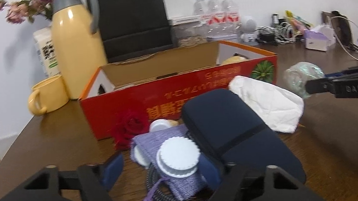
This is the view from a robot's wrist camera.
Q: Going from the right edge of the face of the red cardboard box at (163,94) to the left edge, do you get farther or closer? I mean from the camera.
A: Closer
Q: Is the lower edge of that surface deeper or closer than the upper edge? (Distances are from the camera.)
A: Deeper
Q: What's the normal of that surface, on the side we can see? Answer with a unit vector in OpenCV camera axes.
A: x=0.28, y=0.42, z=-0.87
